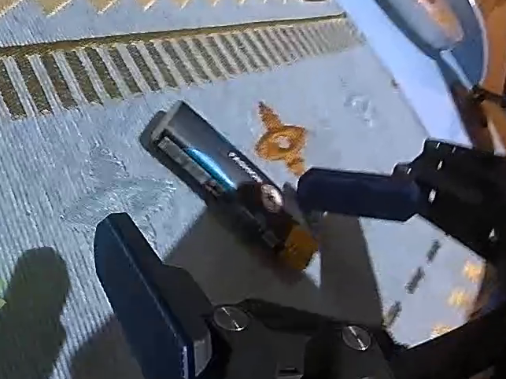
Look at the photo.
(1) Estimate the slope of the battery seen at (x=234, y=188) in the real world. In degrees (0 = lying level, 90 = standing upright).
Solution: 1°
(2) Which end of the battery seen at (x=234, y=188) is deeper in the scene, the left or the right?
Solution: Right
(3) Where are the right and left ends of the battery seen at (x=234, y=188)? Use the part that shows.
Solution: (x=308, y=263) and (x=156, y=116)
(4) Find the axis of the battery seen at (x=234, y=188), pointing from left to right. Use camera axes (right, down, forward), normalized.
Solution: [0.72, 0.65, 0.27]
